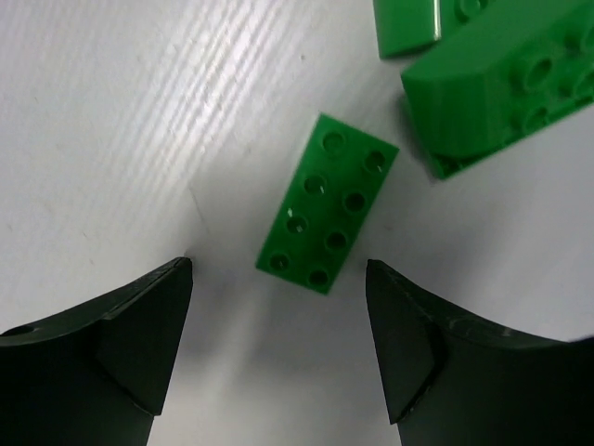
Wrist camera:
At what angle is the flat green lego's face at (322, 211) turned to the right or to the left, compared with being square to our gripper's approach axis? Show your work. Normal (right, down, forward): [-0.01, 0.23, -0.97]
Fingers: [0.00, -0.77, 0.64]
Result: 1 deg left
